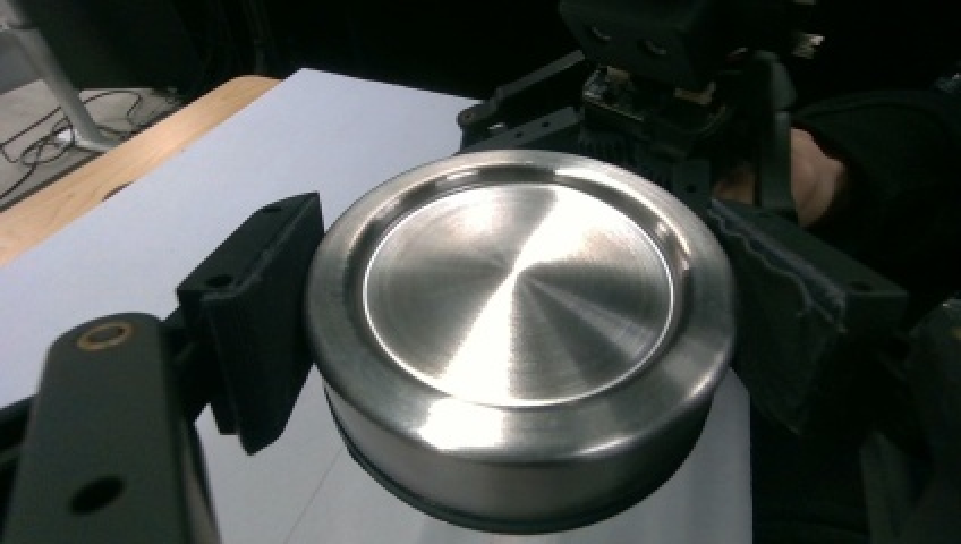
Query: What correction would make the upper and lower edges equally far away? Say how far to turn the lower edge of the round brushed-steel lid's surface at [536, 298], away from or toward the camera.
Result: turn it away from the camera by 38 degrees
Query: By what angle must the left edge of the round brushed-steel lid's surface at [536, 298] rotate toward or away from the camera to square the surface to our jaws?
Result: turn it toward the camera by 2 degrees
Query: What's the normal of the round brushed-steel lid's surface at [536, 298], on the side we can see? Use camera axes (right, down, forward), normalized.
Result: x=-0.04, y=-0.66, z=-0.75
